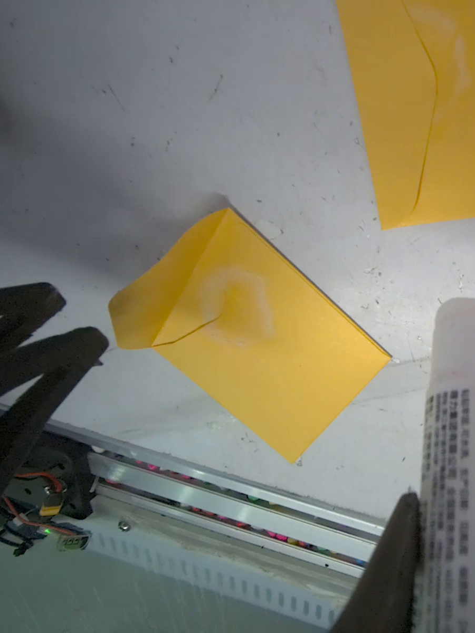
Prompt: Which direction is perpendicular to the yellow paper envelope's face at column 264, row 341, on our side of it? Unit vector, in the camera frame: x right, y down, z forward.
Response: x=-0.62, y=0.37, z=-0.69

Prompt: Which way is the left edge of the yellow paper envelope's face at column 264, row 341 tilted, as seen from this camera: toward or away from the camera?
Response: Away from the camera

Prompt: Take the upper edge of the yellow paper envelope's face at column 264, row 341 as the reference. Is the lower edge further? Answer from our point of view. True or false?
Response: True

